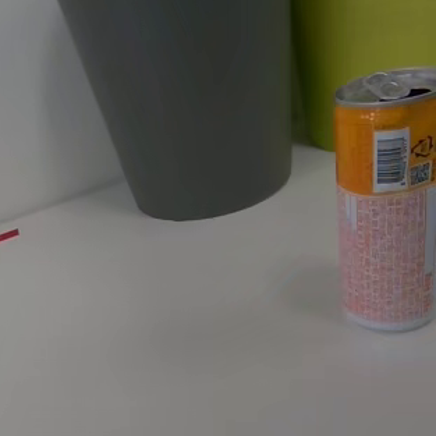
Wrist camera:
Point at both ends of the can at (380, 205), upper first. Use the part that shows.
(378, 72) and (382, 330)
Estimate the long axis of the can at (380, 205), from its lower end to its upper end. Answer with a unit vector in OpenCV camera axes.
x=-0.18, y=-0.89, z=-0.42
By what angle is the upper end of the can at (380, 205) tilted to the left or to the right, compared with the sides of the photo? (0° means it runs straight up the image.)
left by 1 deg
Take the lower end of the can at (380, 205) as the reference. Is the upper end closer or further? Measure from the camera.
closer
